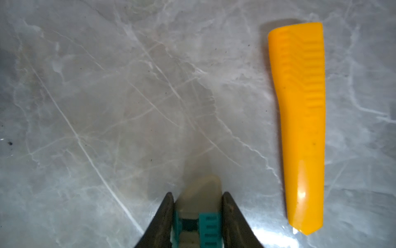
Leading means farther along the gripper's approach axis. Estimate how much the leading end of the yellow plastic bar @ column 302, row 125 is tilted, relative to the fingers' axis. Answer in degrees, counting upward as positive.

65

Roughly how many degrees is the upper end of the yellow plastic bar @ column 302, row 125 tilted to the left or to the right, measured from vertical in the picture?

Left by 2 degrees

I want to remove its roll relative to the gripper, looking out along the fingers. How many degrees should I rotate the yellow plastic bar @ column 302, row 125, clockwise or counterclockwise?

Turn it CW by 4 degrees

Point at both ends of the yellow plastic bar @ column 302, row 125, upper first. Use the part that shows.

column 298, row 20 and column 307, row 235

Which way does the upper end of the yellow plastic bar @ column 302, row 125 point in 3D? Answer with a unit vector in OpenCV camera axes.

x=-0.07, y=-1.00, z=-0.05

